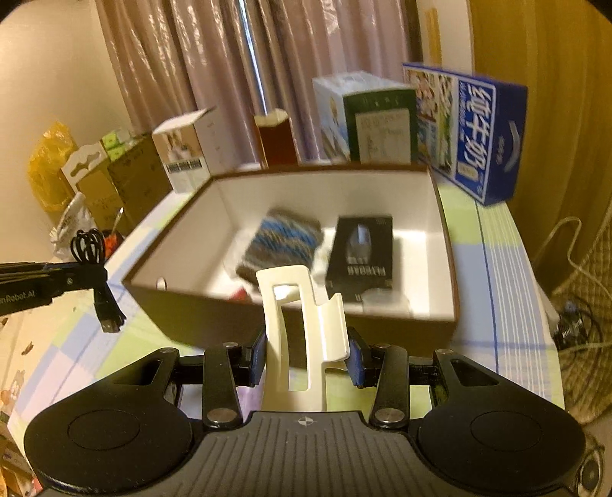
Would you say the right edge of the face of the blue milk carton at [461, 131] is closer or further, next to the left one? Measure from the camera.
Closer.
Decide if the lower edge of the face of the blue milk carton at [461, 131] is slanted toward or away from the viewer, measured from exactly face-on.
Away.
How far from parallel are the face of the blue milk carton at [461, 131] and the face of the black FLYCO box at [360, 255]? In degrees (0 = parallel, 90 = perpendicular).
88°.
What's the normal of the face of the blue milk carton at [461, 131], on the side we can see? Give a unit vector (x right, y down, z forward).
[-0.95, 0.30, -0.08]
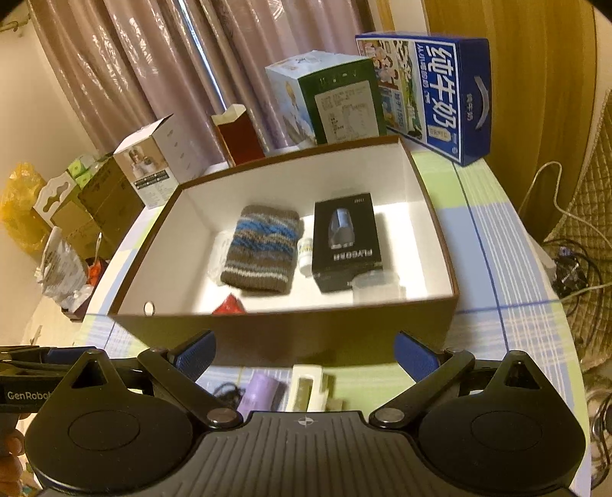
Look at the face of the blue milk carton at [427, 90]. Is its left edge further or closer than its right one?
Further.
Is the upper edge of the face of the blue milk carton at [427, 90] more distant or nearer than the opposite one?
Nearer.
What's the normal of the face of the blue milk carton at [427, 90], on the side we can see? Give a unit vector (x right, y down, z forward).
[-0.88, 0.47, -0.11]
